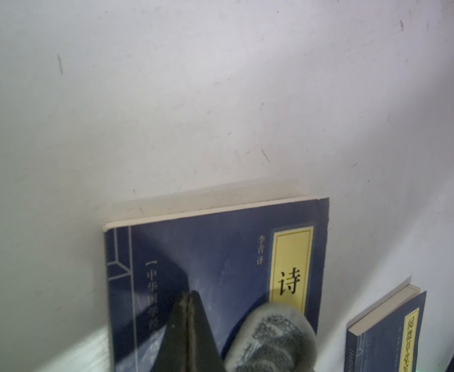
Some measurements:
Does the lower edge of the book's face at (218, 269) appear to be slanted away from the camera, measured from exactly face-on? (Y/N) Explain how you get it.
Normal (right, down, forward): (0.57, 0.17, -0.81)
Result: Y
